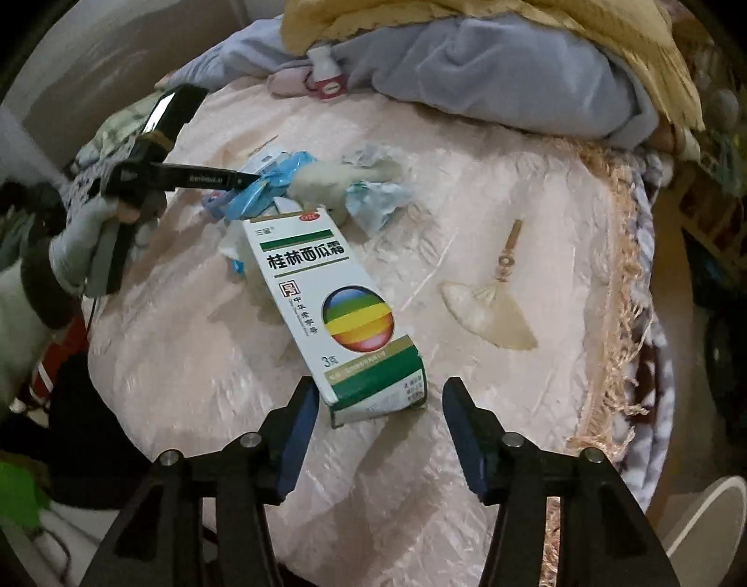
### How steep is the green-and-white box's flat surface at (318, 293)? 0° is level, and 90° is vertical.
25 degrees.

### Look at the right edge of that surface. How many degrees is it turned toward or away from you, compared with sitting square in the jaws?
14 degrees away.

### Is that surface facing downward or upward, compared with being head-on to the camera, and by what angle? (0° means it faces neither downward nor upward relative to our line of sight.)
38 degrees up.

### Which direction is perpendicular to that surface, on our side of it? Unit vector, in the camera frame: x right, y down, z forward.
x=0.24, y=-0.62, z=-0.75

